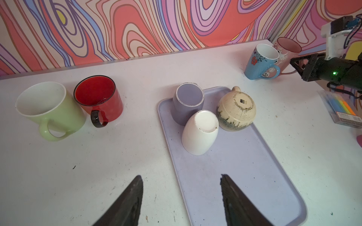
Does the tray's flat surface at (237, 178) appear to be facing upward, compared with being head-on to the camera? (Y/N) Y
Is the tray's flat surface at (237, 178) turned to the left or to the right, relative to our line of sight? Right
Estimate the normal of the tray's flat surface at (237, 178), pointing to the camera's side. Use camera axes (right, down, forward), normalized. [0.11, -0.52, -0.85]
